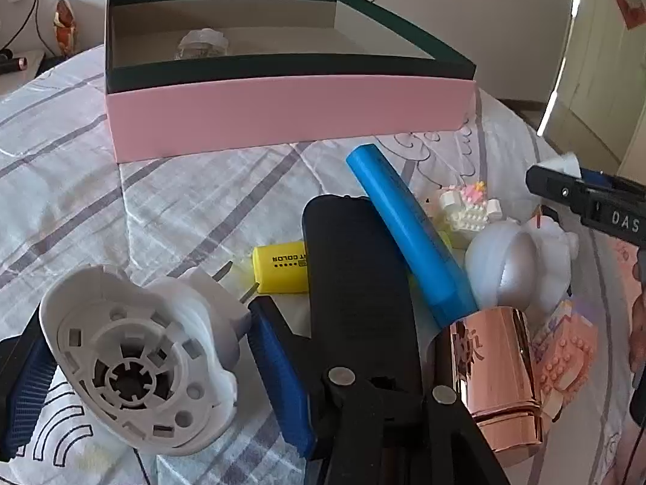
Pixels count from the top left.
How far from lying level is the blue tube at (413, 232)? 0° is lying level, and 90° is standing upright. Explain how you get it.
Ends: lower (459, 322); upper (358, 146)
Axis, upper to lower (right, down, forward): (0.51, 0.85, -0.15)
Up: (0.24, -0.65, -0.72)
Result: 19 deg.
